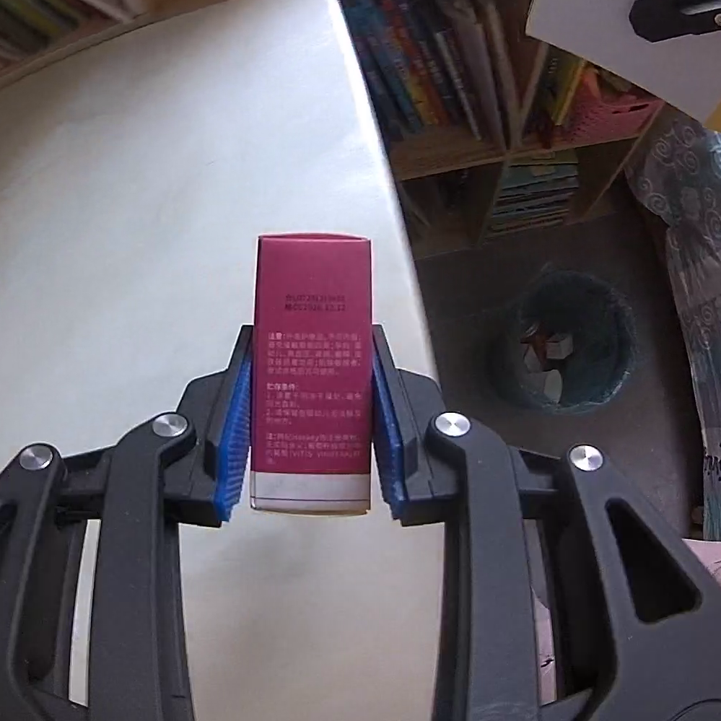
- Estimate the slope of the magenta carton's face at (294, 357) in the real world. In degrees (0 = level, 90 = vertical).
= 9 deg.
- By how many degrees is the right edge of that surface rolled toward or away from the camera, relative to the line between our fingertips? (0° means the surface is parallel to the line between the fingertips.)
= 3 deg toward.
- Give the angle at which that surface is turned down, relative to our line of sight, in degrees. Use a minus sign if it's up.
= -2
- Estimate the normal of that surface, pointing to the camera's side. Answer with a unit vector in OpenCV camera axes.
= [0.07, -0.04, -1.00]
